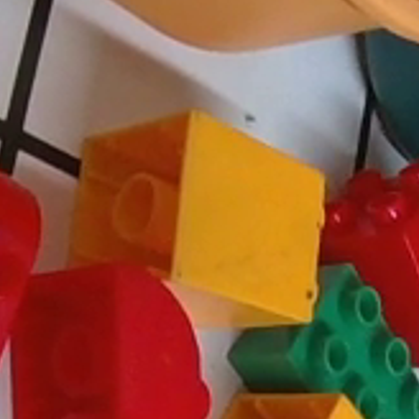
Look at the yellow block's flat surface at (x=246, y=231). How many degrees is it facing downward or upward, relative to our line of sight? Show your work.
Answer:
Normal (right, down, forward): [0.69, -0.13, -0.71]
Result: Up by 9°.
